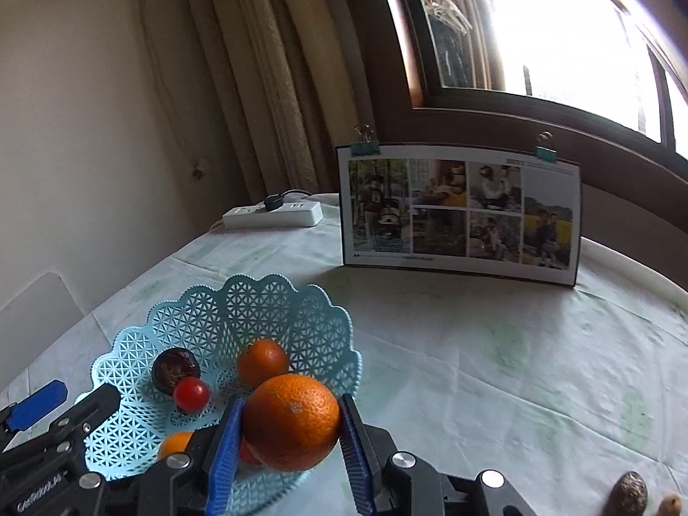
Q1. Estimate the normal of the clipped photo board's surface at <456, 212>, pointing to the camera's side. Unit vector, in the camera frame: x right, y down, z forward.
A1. (-0.27, 0.20, -0.94)

